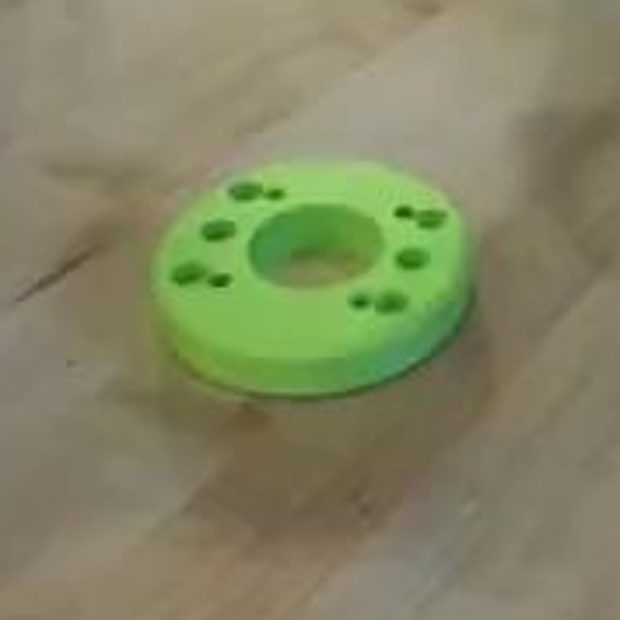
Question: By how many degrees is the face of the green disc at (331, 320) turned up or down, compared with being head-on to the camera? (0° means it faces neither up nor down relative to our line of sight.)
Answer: 45 degrees up

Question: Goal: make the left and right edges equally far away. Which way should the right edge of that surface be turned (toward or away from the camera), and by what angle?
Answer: Turn it 7 degrees away from the camera

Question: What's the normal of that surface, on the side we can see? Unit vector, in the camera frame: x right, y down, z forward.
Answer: x=-0.10, y=-0.71, z=-0.69

